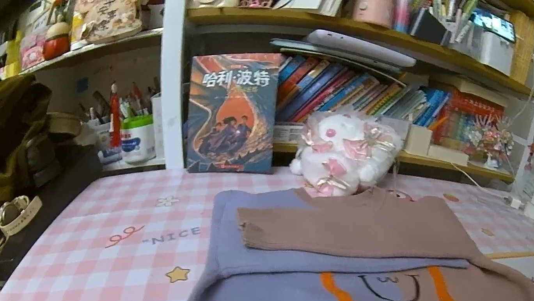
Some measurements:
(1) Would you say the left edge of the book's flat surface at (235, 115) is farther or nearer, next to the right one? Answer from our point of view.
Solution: farther
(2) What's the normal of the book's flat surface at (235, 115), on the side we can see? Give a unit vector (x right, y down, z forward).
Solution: x=-0.10, y=0.04, z=-0.99
